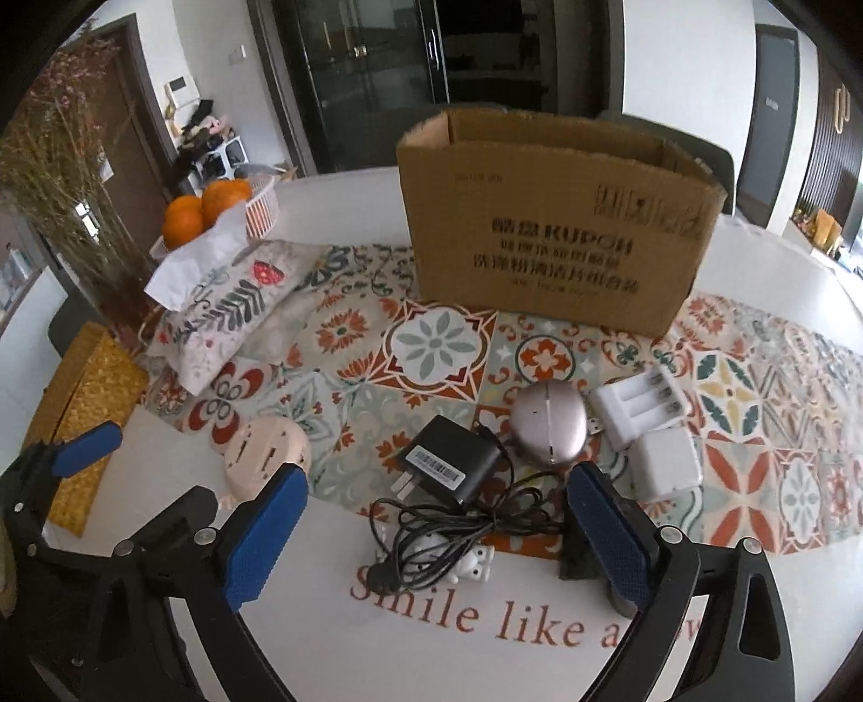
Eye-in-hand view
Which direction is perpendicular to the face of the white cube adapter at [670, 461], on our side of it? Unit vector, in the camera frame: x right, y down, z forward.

[-0.15, -0.63, -0.76]

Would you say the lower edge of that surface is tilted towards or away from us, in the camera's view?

Towards us

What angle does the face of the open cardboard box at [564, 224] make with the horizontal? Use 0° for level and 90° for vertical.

89 degrees

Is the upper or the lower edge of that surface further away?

The lower edge

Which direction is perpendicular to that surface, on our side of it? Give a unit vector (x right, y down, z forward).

[-0.33, 0.75, -0.57]

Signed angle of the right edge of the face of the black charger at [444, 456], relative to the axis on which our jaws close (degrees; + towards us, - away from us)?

9

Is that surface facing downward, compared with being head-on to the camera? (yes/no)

No

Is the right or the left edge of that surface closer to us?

The right edge

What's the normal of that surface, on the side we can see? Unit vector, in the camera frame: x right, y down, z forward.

[-0.16, -0.75, -0.64]

